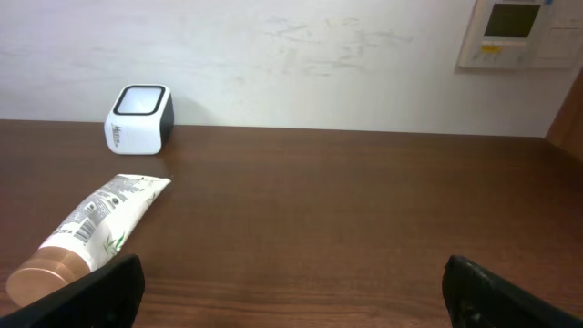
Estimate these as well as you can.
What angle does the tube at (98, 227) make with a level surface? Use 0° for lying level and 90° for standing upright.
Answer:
10°.
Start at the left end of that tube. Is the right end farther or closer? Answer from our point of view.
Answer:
Farther.
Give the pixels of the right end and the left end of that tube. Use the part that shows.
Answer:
(158, 169) and (17, 304)
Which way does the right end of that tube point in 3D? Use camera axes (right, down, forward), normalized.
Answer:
x=-0.06, y=-0.33, z=0.94
